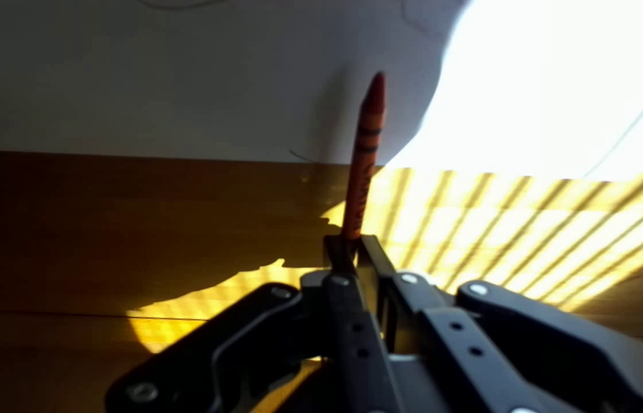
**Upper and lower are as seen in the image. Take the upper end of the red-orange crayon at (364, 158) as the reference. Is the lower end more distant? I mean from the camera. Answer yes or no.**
Yes

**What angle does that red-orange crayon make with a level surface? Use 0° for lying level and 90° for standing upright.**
13°

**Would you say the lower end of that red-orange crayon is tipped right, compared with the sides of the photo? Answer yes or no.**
No

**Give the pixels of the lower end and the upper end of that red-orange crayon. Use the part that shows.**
(350, 240) and (379, 72)

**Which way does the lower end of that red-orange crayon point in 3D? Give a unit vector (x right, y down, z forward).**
x=-0.07, y=0.74, z=0.67

